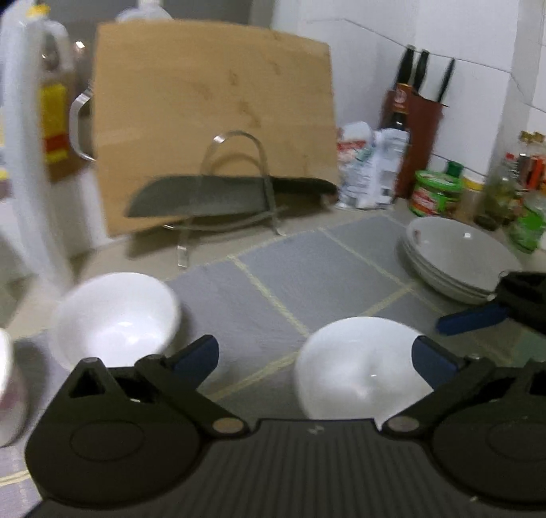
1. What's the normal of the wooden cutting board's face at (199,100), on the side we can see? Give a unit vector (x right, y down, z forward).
[0.57, 0.18, -0.80]
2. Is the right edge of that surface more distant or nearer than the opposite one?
more distant
